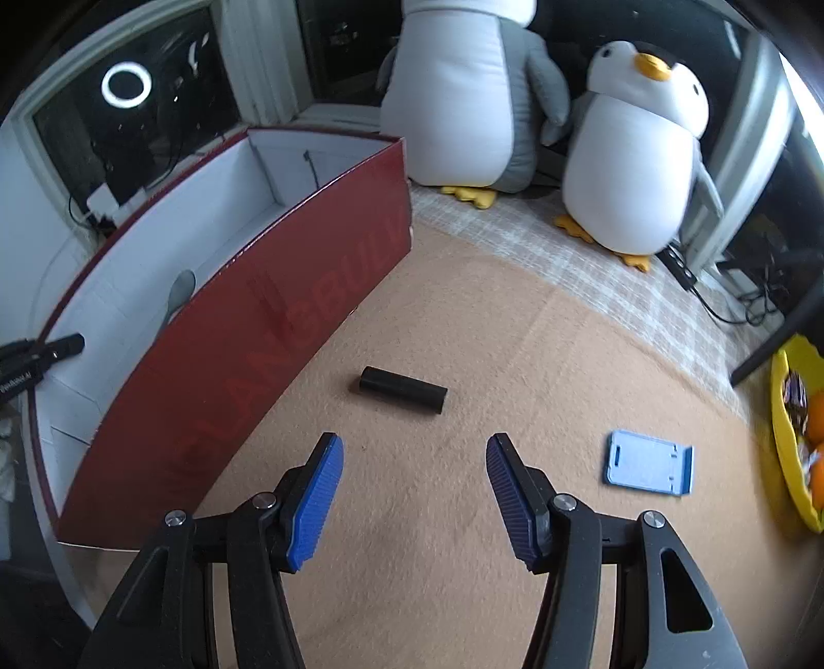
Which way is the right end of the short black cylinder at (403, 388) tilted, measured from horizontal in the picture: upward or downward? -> Down
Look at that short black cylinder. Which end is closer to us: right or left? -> Right
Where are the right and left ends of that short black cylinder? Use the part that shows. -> (444, 400) and (361, 375)
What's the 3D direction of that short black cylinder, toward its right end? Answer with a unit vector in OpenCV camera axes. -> (0.95, 0.25, -0.19)
